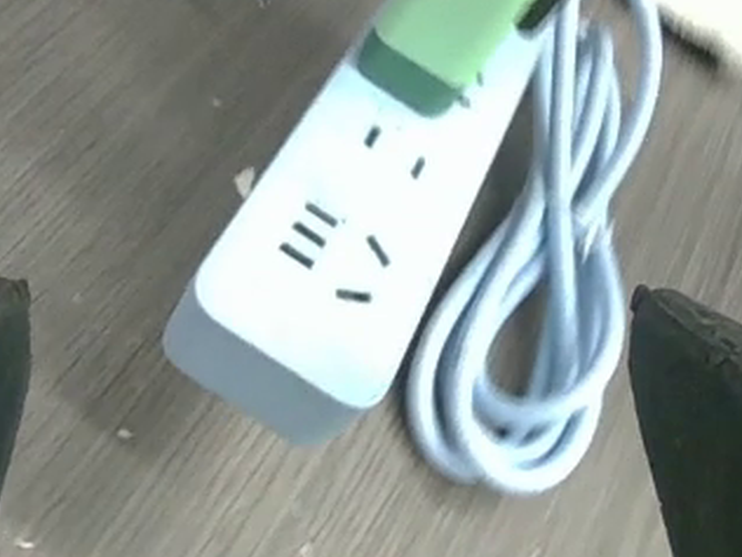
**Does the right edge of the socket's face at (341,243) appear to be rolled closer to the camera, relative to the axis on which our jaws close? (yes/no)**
No.

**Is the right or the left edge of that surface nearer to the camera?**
Left.

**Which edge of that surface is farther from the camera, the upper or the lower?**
Upper.

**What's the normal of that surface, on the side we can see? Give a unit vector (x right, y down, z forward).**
x=0.42, y=-0.47, z=-0.77

